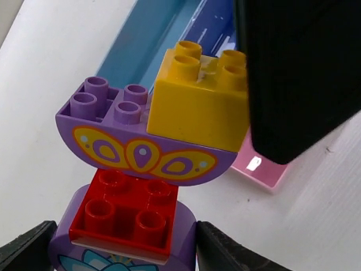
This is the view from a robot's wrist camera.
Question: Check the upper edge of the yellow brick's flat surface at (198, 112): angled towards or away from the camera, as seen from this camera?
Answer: Towards the camera

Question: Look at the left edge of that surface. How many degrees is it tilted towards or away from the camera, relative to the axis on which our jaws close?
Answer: 13 deg away from the camera

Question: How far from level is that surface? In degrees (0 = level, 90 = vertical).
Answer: 41 deg

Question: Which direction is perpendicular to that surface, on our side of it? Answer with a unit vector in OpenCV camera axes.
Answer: x=-0.11, y=0.41, z=-0.91

